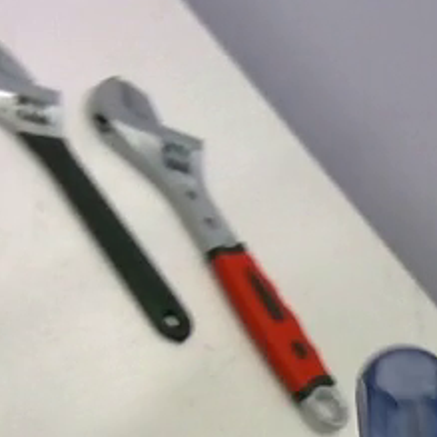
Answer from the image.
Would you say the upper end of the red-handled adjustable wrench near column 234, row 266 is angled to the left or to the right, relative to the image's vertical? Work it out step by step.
Ends: upper column 111, row 76; lower column 338, row 428
Result: Left.
